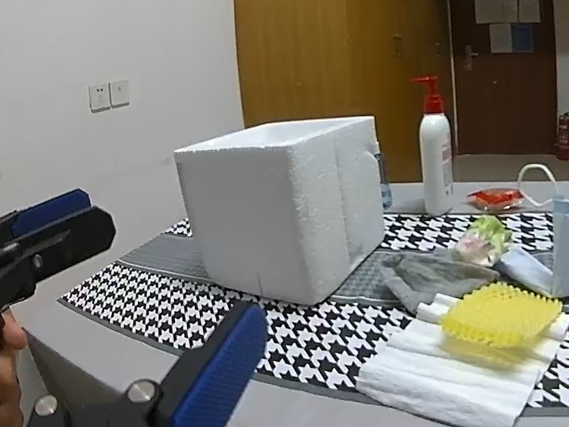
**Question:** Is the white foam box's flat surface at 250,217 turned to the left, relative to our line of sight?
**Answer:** Yep

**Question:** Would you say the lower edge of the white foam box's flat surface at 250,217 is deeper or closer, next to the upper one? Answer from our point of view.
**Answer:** Deeper

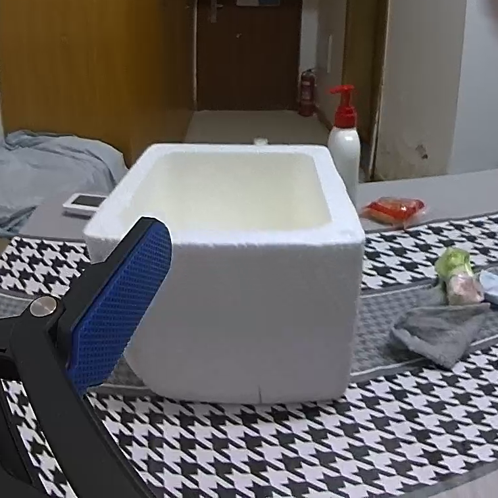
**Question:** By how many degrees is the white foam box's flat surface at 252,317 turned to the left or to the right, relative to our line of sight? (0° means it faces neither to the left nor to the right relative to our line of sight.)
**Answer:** 1 degree to the left

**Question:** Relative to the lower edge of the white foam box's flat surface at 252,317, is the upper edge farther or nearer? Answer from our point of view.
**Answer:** Nearer

